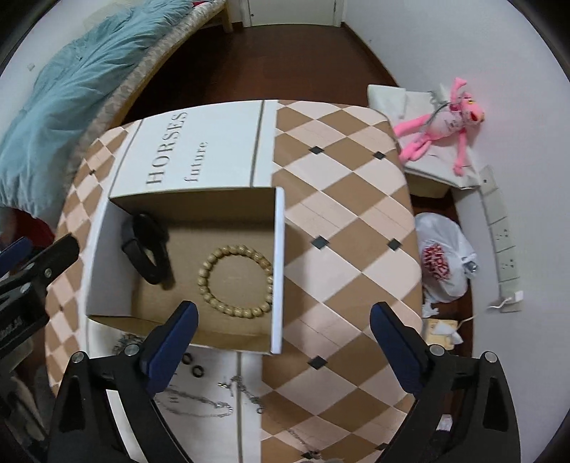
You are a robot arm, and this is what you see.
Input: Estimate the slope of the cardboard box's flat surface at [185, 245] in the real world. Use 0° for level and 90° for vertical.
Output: 1°
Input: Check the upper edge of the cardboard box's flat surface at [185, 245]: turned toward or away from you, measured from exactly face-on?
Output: Away from me
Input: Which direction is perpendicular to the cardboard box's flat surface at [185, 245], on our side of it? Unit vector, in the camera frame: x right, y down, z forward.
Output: (-0.02, -0.35, -0.94)
